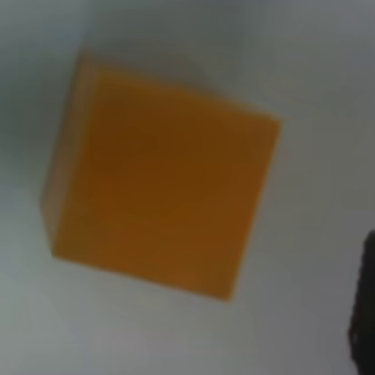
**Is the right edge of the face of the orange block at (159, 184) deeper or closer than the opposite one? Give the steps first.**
Normal (right, down, forward): [0.23, 0.25, -0.94]
Result: deeper

